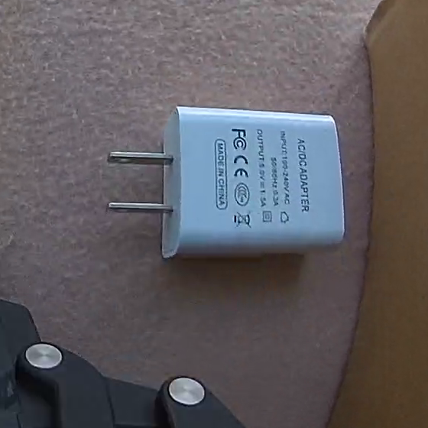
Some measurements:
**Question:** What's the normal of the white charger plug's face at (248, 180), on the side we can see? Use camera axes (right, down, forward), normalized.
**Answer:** [0.28, -0.15, -0.95]

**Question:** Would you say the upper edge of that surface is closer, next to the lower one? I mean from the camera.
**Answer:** no

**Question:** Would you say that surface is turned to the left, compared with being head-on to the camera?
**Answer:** no

